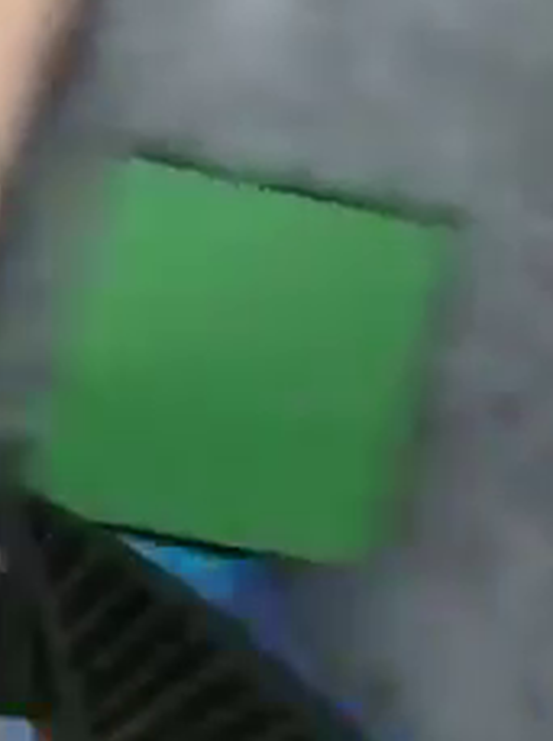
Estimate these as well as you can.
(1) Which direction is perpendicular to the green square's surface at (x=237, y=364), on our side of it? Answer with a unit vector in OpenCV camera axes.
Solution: x=0.25, y=0.16, z=-0.96
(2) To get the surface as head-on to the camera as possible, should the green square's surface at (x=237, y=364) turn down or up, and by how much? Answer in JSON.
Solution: {"turn": "up", "degrees": 9}
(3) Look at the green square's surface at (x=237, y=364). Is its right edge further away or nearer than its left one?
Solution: Further away.
